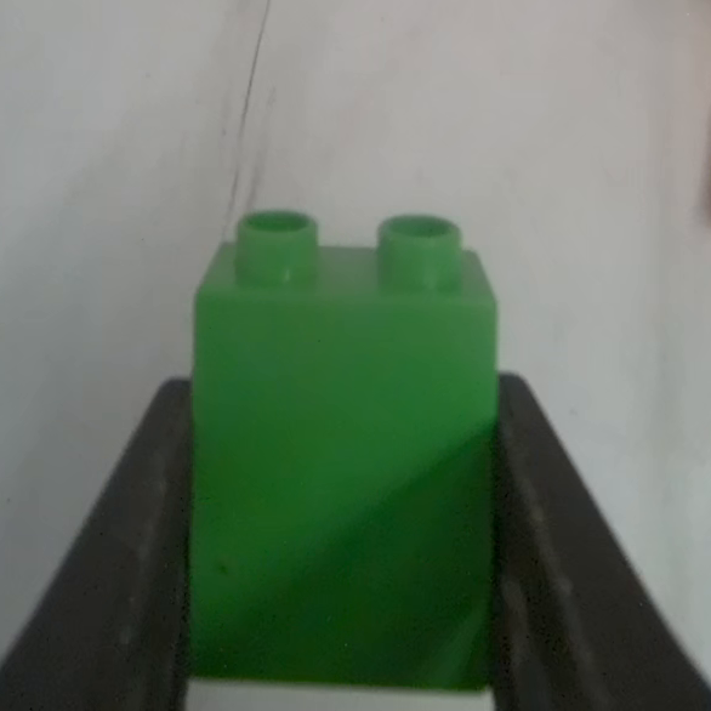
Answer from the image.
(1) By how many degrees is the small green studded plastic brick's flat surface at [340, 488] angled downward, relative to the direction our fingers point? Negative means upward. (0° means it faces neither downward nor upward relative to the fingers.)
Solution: -30
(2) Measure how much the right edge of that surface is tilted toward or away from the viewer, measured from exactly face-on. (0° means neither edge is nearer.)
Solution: 1° toward the viewer
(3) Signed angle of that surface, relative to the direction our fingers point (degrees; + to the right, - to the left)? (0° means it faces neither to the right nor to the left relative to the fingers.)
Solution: -1
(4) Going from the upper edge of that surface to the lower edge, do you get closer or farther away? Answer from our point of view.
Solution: Farther away
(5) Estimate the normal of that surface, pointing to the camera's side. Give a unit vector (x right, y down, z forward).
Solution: x=0.00, y=0.36, z=-0.93
